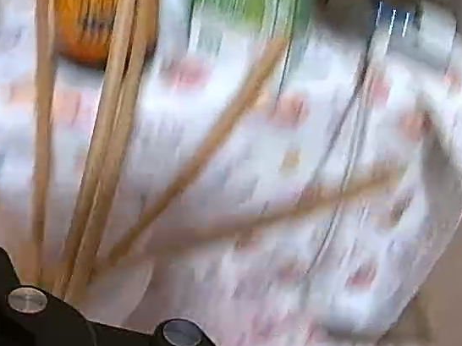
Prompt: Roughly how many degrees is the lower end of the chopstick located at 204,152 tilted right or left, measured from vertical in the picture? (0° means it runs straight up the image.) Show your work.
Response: Ends: lower 109,258; upper 285,36
Result: left by 38 deg

